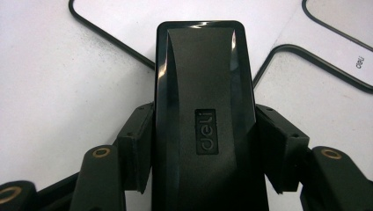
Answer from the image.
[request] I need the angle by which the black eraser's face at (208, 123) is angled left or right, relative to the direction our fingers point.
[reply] right by 3°
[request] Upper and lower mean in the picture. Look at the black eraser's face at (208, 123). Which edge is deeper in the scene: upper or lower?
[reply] the upper edge
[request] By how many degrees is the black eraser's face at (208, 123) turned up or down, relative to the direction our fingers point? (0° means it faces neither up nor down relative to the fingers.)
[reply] up by 35°
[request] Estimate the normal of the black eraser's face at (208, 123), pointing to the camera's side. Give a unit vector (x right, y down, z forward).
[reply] (0.04, -0.30, -0.95)
